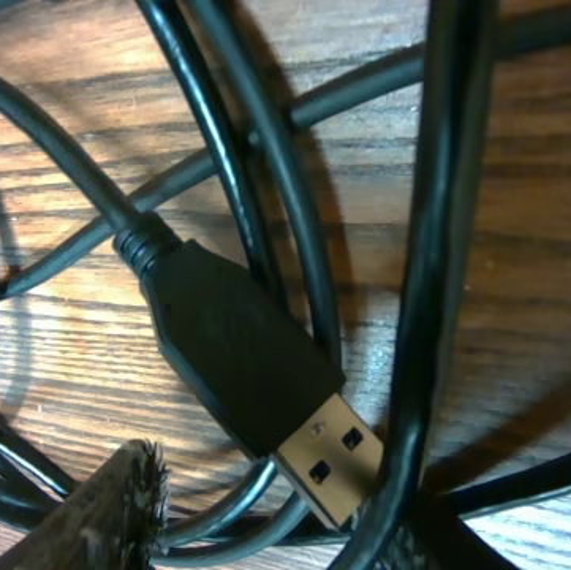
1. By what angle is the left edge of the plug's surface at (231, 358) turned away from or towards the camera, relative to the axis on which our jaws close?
4° towards
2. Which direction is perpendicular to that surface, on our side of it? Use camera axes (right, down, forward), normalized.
x=0.10, y=-0.19, z=-0.98
